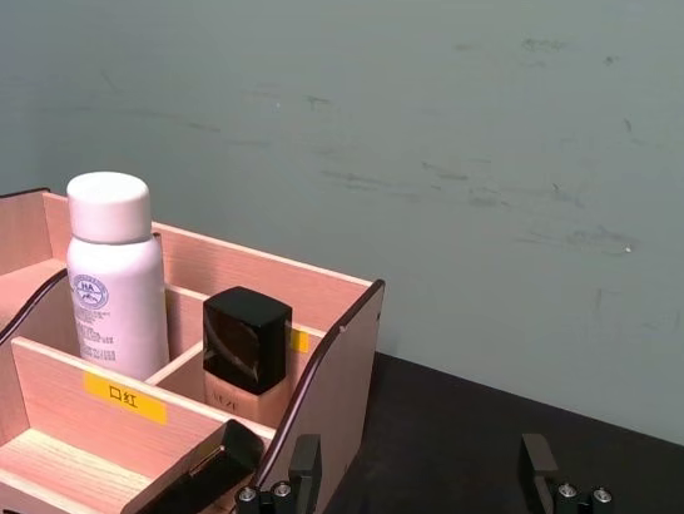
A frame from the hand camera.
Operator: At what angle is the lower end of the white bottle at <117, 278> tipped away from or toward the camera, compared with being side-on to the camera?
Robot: 17 deg away.
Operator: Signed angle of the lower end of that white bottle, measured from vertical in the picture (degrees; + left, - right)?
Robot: -8
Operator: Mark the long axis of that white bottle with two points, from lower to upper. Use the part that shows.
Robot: <131, 381> and <103, 172>
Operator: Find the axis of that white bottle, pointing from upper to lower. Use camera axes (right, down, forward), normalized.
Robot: x=-0.02, y=0.97, z=0.26
